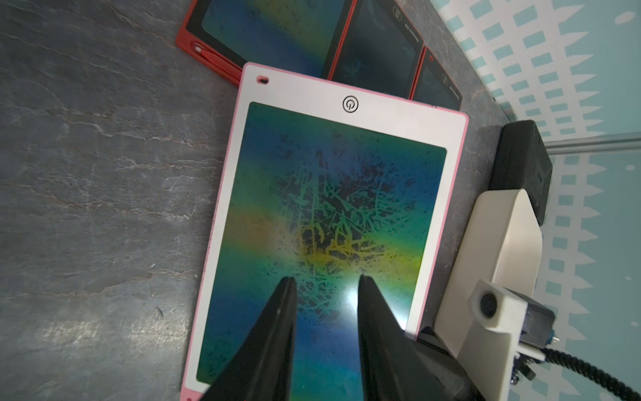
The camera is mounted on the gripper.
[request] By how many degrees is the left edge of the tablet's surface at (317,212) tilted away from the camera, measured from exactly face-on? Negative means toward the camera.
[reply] 2
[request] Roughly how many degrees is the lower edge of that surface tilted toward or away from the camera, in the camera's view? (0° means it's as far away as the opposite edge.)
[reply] away by 6°
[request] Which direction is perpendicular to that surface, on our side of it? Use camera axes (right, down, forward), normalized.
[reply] [-0.02, 0.05, -1.00]
